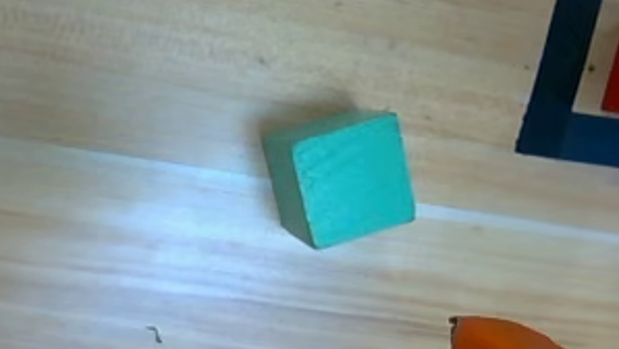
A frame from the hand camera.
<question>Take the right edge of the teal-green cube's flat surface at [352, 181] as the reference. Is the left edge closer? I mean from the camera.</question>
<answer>yes</answer>
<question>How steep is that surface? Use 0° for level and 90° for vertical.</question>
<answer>1°</answer>
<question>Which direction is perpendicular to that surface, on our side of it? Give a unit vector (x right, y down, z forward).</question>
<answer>x=0.29, y=0.10, z=-0.95</answer>
